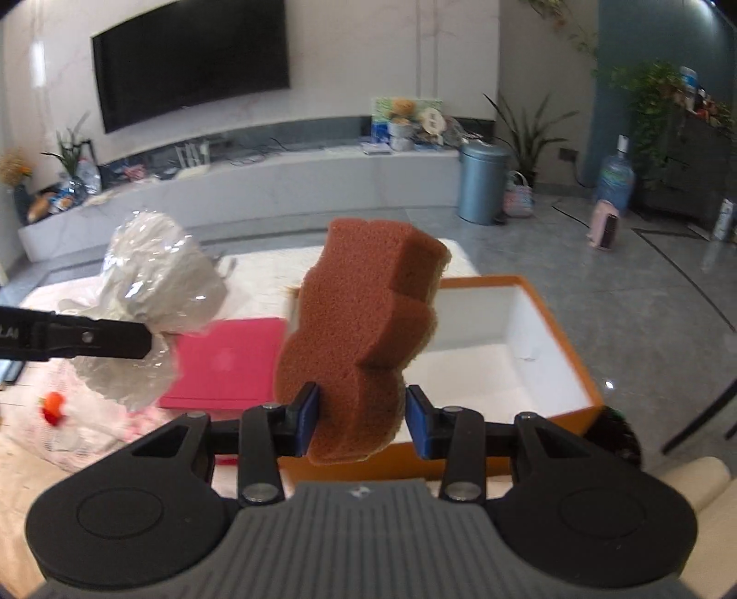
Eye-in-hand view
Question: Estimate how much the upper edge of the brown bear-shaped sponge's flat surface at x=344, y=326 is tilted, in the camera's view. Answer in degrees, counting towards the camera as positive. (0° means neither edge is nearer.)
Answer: -8

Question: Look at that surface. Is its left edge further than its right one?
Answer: yep

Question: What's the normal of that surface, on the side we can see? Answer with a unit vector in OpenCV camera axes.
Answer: x=-0.56, y=-0.17, z=-0.81

